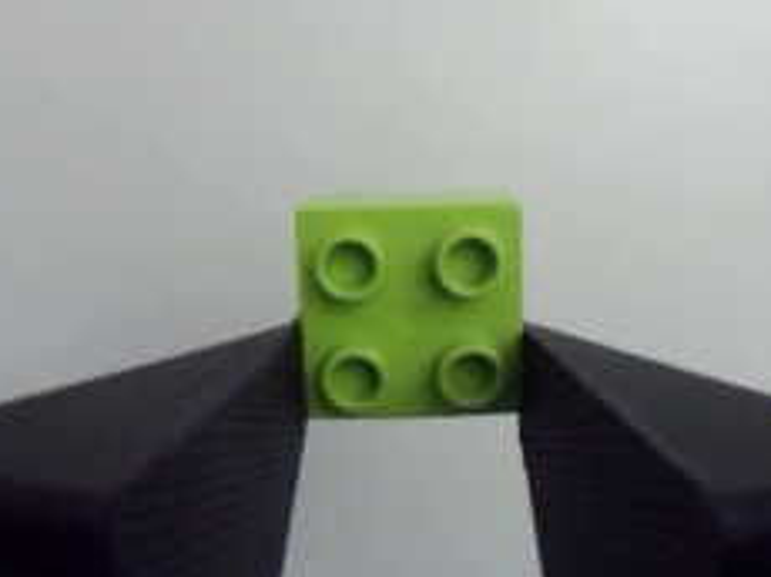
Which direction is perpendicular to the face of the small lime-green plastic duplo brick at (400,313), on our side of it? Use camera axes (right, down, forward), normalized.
(-0.02, 0.19, -0.98)
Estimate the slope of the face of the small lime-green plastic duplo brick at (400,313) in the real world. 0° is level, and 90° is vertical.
6°
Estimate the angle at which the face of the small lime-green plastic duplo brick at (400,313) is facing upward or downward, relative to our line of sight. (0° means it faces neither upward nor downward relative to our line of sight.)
down by 13°
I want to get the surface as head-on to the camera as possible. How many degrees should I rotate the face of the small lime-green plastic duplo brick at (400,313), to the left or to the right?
0°
